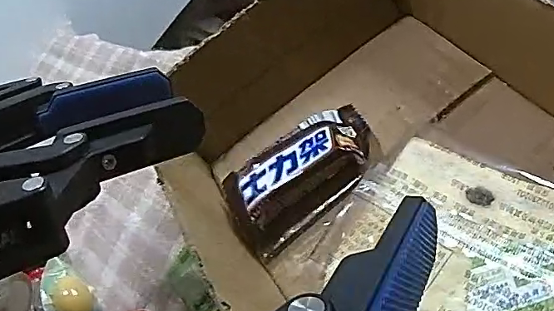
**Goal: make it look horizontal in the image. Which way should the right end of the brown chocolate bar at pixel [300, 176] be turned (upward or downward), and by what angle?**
Turn it down by 39°.

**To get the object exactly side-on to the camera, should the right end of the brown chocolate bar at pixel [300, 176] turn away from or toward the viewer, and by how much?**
Turn it away from the viewer by 2°.

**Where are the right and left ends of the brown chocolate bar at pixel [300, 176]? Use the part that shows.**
[368, 123] and [233, 230]

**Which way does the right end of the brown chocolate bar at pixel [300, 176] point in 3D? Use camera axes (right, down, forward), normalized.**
x=0.80, y=-0.60, z=-0.04

